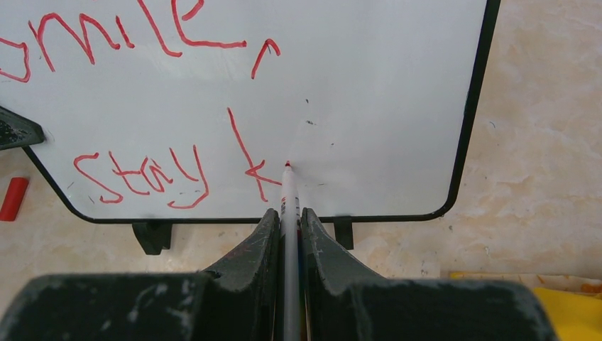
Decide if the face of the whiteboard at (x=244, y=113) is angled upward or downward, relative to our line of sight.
Downward
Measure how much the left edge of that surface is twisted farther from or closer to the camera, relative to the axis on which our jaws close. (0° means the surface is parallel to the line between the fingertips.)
8 degrees farther from the camera
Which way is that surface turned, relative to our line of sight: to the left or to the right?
To the left
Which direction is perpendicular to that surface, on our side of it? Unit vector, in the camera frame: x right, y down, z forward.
(-0.13, 0.57, -0.81)
